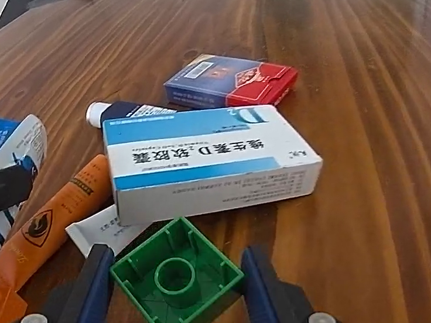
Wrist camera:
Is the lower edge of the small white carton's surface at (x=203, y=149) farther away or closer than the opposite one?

Closer.

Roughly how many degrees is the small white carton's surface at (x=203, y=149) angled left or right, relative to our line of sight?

8° right.

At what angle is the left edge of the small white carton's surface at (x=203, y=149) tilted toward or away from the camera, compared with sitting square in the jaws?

2° toward the camera.

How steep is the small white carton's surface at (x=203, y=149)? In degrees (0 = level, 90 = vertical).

14°.

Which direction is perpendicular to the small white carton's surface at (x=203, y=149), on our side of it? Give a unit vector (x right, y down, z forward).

x=0.10, y=-0.80, z=-0.60

